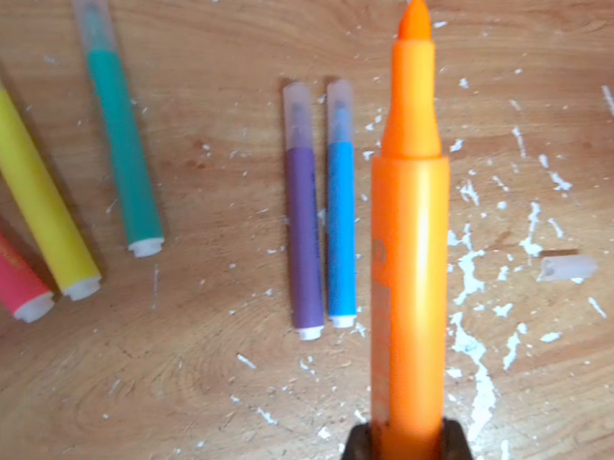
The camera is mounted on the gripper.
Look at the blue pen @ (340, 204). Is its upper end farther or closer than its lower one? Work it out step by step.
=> Ends: upper (340, 80); lower (341, 327)
Axis, lower to upper (right, down, forward): [0.01, -0.99, 0.14]
Result: Farther.
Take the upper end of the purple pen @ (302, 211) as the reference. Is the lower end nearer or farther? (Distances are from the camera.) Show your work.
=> Ends: lower (308, 340); upper (295, 82)
Axis, upper to lower (right, down, forward): [0.06, 0.99, -0.14]
Result: Nearer.
